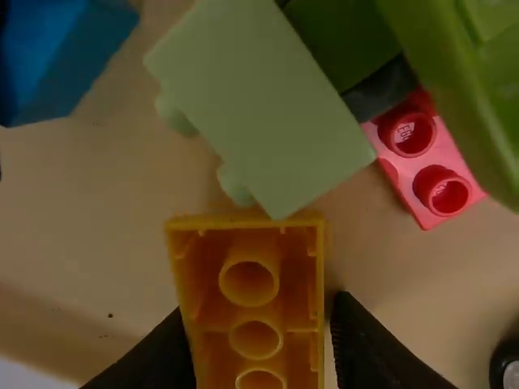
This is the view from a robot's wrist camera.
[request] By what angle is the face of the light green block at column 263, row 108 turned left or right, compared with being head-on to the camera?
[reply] left by 6°
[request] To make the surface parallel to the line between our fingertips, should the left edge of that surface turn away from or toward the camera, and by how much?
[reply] turn it toward the camera by 5°
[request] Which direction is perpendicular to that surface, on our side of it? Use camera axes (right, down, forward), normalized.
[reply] x=-0.11, y=0.35, z=-0.93
